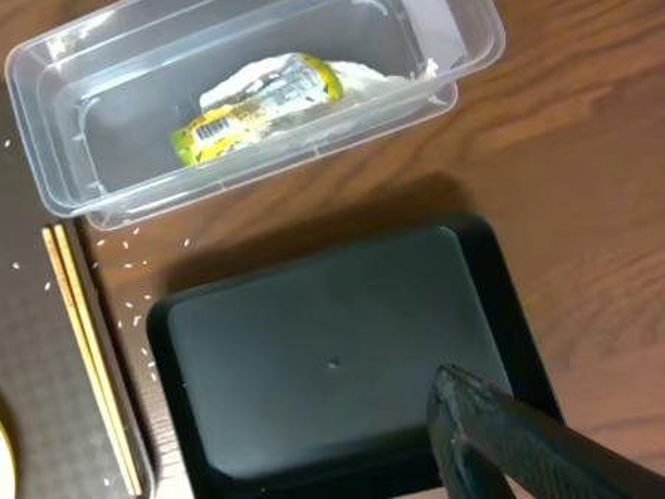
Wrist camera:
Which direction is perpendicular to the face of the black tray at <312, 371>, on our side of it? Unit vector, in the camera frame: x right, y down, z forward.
[0.16, -0.02, -0.99]
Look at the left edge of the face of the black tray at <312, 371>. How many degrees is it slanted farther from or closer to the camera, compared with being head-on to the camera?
Closer by 7 degrees
